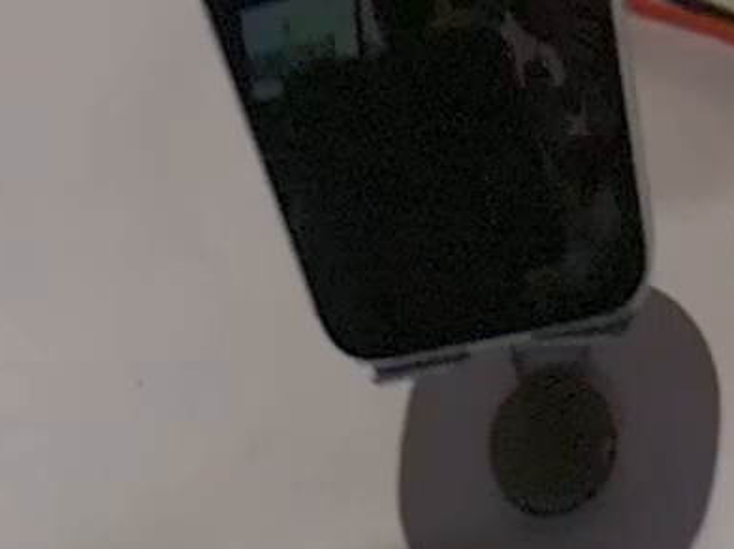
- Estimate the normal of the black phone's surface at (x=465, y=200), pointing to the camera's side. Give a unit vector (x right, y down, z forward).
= (-0.15, 0.51, -0.85)
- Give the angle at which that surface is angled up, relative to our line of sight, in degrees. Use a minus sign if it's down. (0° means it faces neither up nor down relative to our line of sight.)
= -28
